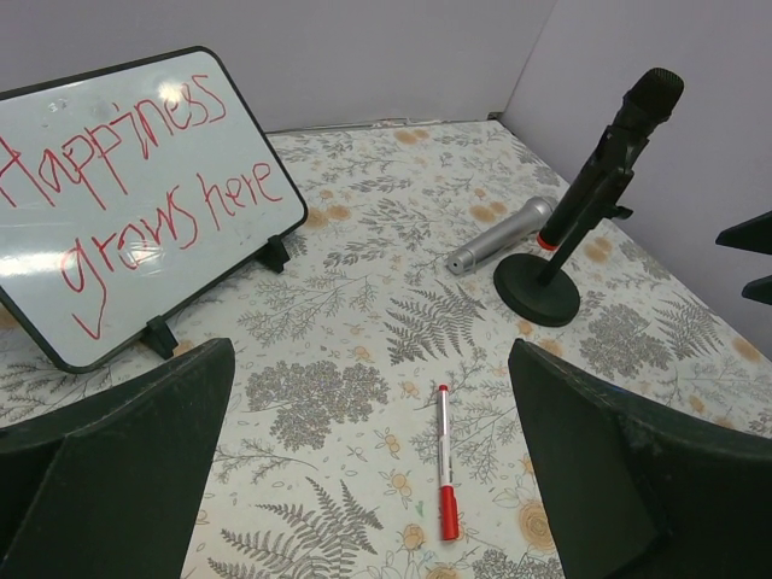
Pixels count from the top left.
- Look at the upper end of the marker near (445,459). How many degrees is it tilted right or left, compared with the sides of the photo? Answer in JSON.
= {"direction": "left", "degrees": 3}
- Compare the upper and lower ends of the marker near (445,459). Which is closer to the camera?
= The lower end
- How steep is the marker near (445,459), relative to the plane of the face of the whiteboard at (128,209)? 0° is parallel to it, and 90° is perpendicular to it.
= 19 degrees
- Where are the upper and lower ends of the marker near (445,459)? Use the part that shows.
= (441,385) and (449,539)
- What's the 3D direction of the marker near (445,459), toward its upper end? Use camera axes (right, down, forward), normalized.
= (0.04, -0.71, 0.70)
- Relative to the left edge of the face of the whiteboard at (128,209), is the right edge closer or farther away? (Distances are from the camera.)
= Farther away
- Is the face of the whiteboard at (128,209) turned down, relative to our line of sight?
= No
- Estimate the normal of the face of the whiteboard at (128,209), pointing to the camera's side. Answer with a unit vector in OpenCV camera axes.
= (0.71, -0.18, -0.68)
